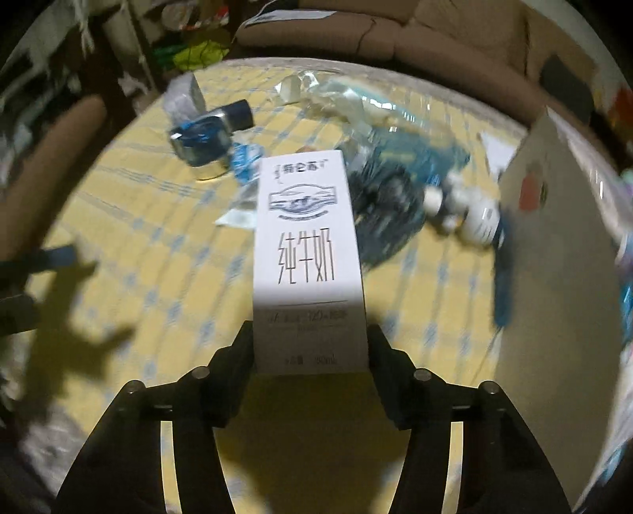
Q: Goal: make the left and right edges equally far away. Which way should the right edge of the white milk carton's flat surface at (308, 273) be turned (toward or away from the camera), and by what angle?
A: turn it away from the camera by 4°
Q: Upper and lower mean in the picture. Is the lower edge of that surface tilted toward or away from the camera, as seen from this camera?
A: toward
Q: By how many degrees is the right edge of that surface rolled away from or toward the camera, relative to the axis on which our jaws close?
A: toward by 4°
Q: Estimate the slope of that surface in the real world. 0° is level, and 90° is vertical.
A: 3°
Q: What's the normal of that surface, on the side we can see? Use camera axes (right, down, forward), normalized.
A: [-0.04, -0.39, -0.92]
